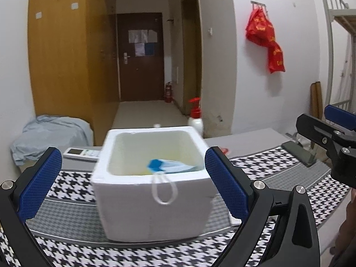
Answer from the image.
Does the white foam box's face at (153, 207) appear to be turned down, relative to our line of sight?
Yes
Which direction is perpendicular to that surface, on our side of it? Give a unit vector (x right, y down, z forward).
(0.22, 0.43, -0.88)
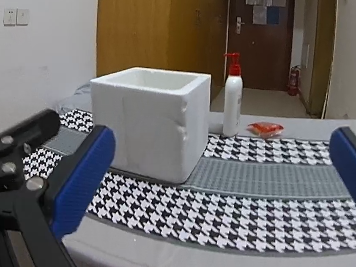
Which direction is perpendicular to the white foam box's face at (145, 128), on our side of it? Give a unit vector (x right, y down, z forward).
(-0.32, 0.38, -0.87)
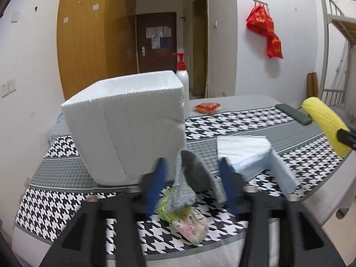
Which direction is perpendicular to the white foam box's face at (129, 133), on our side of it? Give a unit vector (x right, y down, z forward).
(0.15, 0.52, -0.84)
